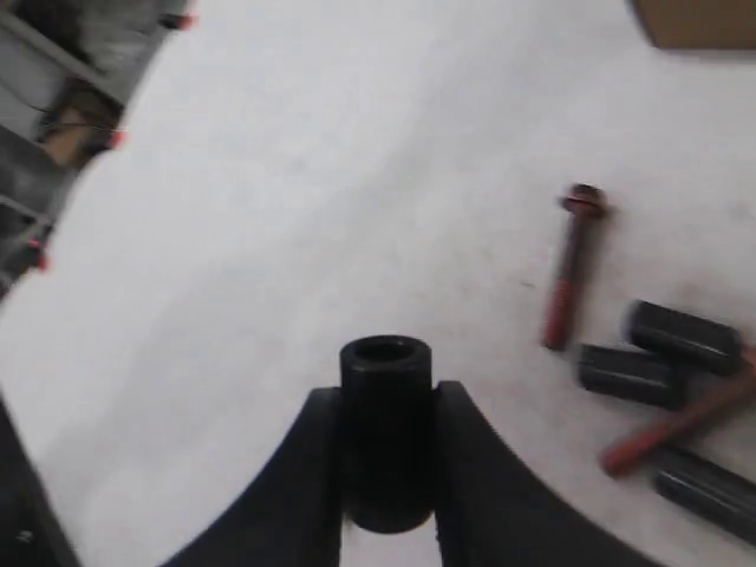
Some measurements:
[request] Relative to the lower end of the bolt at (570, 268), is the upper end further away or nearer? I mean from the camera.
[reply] Further away.
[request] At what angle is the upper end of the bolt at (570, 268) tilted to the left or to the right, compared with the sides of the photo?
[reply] 13 deg right.
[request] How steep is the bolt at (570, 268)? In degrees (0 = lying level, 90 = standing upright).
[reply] 1 deg.
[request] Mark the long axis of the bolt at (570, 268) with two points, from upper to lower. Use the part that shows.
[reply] (589, 185) and (552, 349)
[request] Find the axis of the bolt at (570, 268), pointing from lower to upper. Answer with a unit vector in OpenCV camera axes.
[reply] [0.30, -0.93, 0.21]
